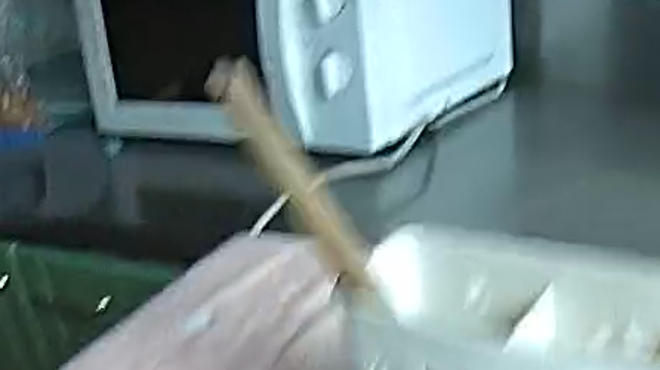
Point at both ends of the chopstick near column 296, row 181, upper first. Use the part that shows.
column 216, row 63 and column 379, row 299

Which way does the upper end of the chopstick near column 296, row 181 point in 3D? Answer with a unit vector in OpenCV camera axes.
x=-0.57, y=-0.82, z=-0.10

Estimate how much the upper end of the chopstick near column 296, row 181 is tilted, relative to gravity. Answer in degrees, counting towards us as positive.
-16

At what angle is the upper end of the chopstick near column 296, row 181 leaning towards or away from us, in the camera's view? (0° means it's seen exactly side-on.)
4 degrees towards us

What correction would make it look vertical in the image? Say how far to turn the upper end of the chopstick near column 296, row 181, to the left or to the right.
turn it 35 degrees to the right

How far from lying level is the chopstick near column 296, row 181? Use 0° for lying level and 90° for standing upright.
60 degrees

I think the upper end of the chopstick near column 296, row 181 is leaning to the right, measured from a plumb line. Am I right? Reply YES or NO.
NO

